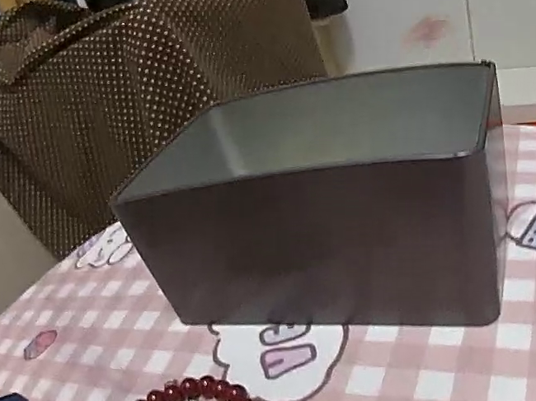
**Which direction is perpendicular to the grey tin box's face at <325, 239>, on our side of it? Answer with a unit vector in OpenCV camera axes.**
[-0.36, 0.55, -0.75]

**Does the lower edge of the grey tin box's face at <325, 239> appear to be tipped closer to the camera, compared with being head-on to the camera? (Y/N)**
N

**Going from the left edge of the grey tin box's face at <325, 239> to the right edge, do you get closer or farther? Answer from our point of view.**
closer

